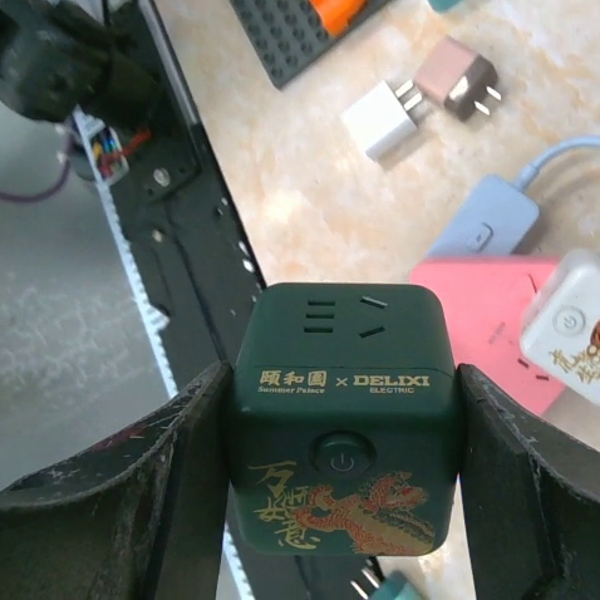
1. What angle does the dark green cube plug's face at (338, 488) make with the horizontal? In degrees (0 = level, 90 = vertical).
36 degrees
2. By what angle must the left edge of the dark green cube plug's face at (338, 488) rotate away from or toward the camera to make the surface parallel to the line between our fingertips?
0 degrees
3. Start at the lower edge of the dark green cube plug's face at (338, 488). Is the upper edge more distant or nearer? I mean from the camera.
Nearer
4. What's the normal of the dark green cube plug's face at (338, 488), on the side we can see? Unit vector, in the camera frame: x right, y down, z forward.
x=-0.10, y=0.44, z=-0.89
